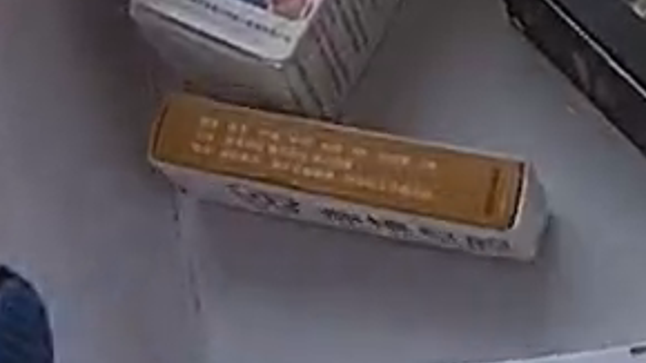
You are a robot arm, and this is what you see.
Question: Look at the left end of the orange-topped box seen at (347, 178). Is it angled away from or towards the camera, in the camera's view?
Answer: away

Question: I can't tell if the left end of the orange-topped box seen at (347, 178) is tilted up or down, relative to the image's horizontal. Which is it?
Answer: up

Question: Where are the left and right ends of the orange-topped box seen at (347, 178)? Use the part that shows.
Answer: (148, 133) and (547, 219)

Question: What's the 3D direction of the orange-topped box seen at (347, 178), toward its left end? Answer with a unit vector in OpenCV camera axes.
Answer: [-0.94, -0.20, 0.28]

